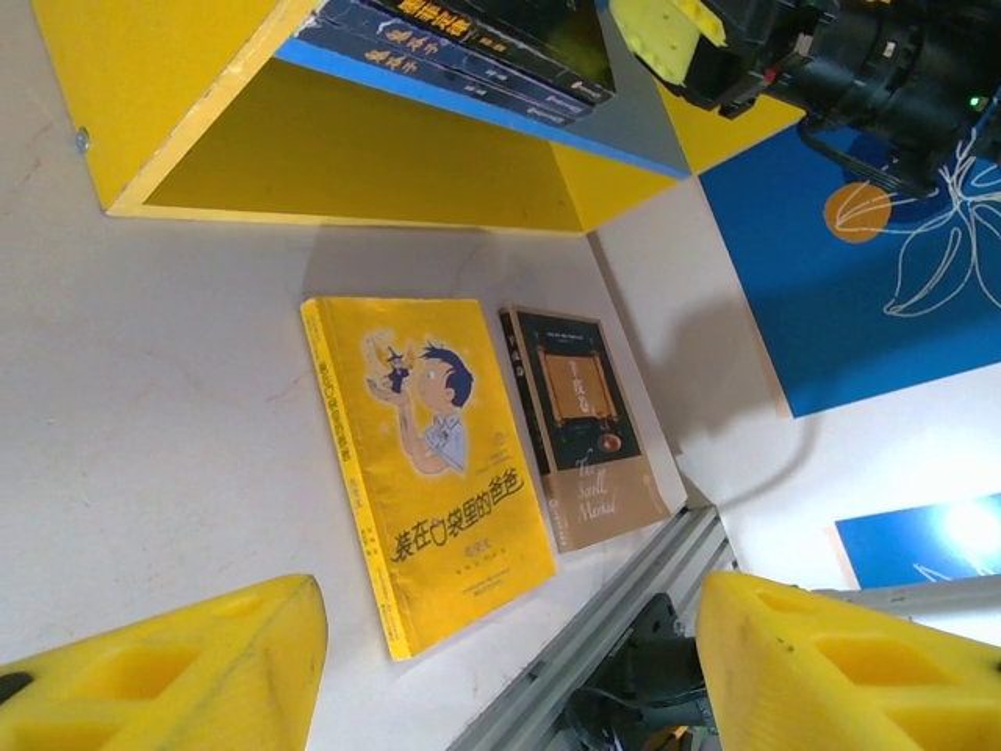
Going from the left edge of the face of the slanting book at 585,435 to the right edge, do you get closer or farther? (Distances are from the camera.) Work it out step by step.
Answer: Normal (right, down, forward): [0.71, -0.33, -0.63]
Result: Farther
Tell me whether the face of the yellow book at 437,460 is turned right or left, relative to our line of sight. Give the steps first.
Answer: Normal (right, down, forward): [0.71, -0.31, -0.63]
Result: Right
